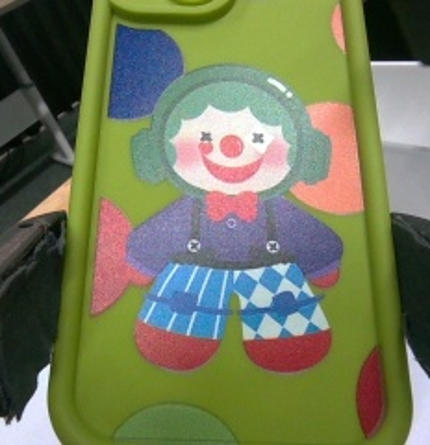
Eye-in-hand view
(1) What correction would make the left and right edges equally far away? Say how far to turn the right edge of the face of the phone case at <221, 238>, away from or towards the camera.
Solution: Turn it towards the camera by 5°.
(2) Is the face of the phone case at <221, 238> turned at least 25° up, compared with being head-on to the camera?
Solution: No.
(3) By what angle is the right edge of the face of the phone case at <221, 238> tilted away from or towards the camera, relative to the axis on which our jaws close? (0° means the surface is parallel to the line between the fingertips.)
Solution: 0°.
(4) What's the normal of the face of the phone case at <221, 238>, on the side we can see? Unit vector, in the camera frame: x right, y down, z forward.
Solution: (0.07, -0.27, -0.96)
